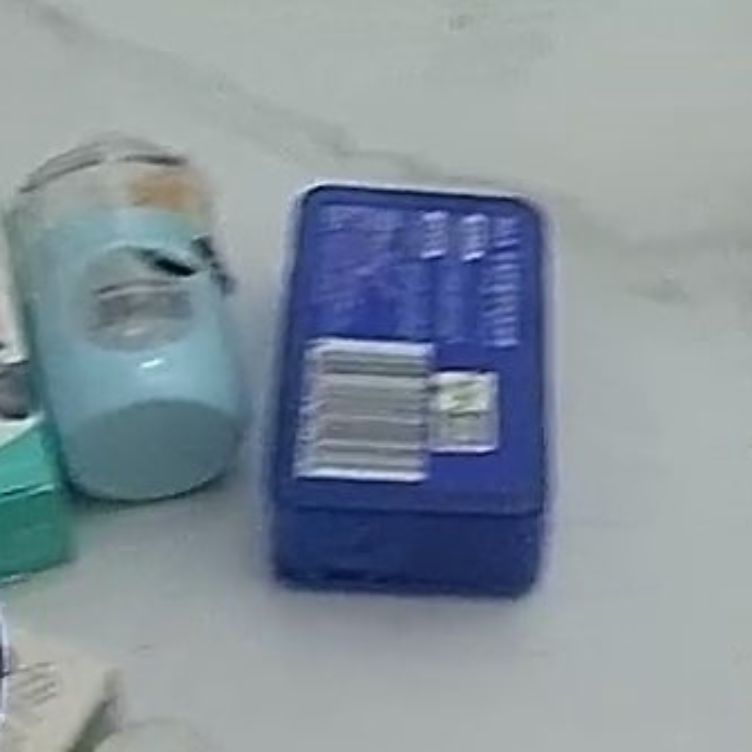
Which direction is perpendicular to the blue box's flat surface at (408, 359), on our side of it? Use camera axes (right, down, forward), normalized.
[0.02, -0.59, -0.81]

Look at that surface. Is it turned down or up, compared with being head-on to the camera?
Up

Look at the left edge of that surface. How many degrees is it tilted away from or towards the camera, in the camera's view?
Towards by 2°

